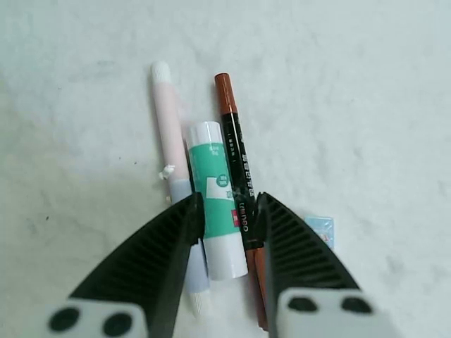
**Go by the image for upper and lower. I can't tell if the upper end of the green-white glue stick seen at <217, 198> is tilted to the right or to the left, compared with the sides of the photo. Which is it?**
to the left

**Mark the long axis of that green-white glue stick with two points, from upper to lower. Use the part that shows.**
<202, 121> and <231, 279>

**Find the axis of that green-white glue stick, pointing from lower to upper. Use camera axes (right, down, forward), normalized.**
x=-0.18, y=-0.97, z=0.14

